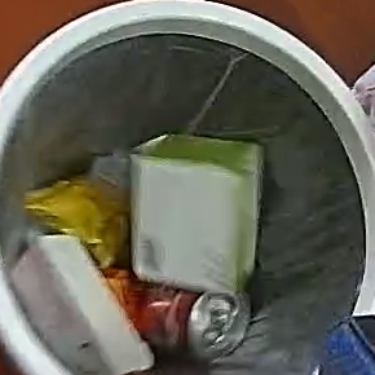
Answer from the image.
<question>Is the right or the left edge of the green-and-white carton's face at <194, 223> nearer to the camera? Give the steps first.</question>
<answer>Normal (right, down, forward): x=-0.20, y=0.27, z=-0.94
Result: Right</answer>
